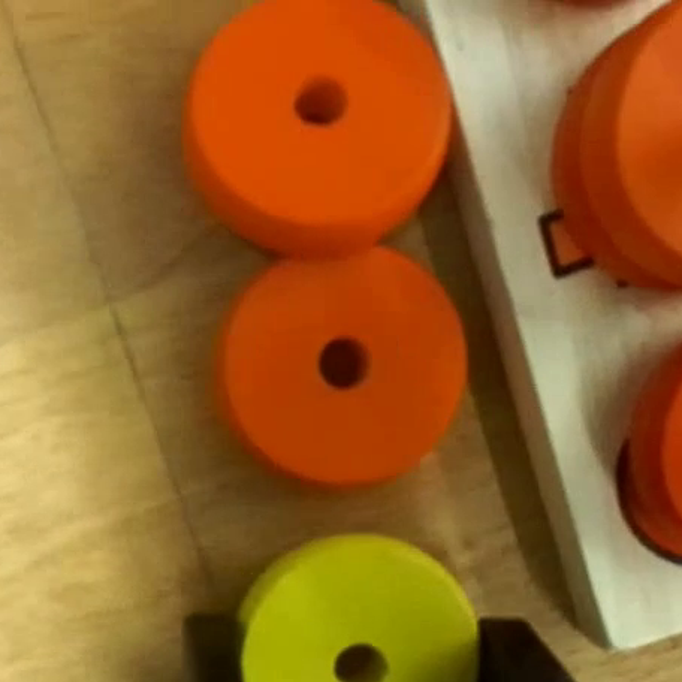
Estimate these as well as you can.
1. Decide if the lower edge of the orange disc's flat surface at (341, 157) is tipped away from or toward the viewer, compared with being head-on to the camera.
Toward the viewer
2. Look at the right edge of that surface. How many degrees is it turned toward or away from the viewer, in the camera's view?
Away from the viewer by 10 degrees
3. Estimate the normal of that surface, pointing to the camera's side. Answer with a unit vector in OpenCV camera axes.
[0.17, -0.25, -0.95]
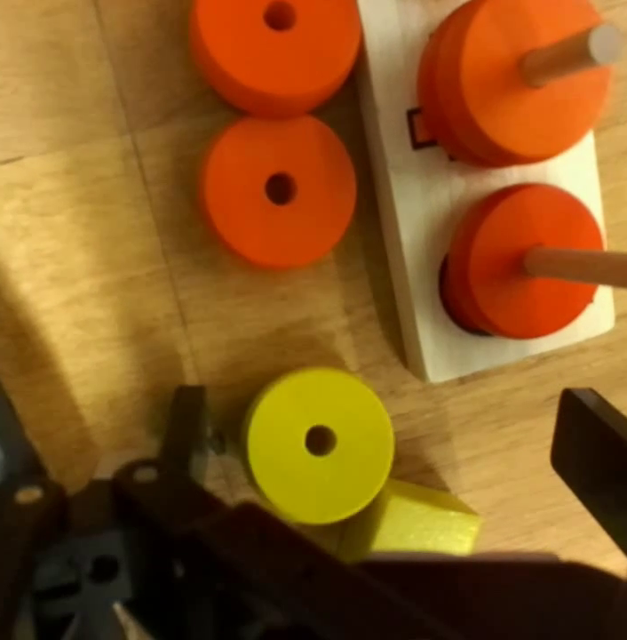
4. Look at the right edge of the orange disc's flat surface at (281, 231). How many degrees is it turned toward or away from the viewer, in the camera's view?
Away from the viewer by 13 degrees
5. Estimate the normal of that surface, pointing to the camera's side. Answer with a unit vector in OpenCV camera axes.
[0.28, 0.13, -0.95]
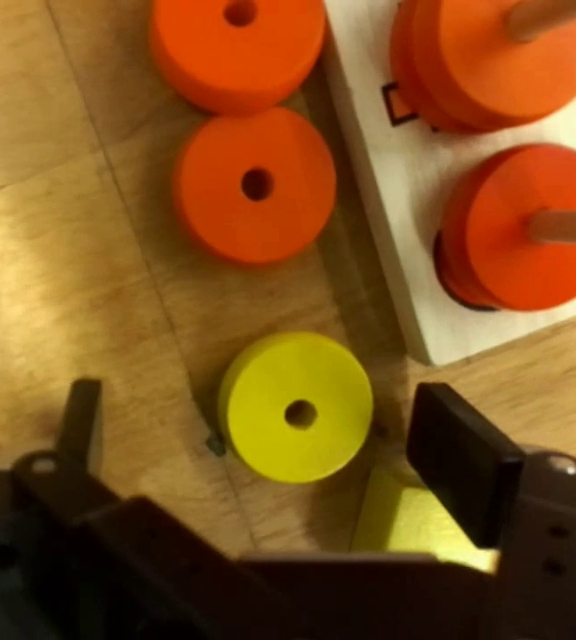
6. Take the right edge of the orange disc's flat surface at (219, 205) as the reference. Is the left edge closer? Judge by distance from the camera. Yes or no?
Yes
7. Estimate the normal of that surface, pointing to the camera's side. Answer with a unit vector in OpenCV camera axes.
[0.29, 0.12, -0.95]
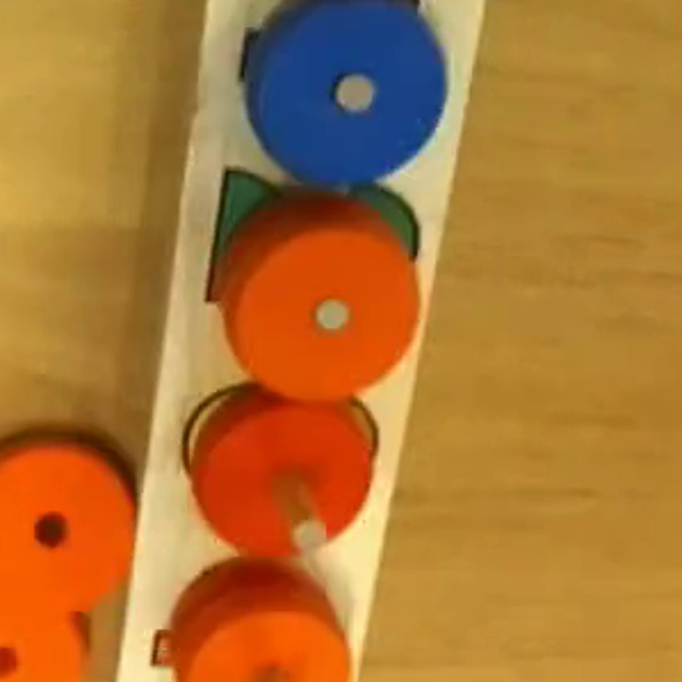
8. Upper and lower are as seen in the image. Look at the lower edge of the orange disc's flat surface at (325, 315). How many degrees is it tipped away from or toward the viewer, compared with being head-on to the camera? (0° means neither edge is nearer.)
Away from the viewer by 21 degrees
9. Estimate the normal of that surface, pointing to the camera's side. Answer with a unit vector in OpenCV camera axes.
[0.30, 0.36, -0.88]
